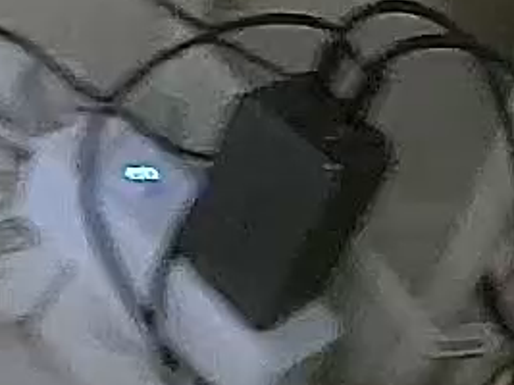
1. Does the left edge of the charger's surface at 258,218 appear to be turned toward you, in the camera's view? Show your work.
Normal (right, down, forward): x=-0.52, y=0.28, z=-0.81
Result: No
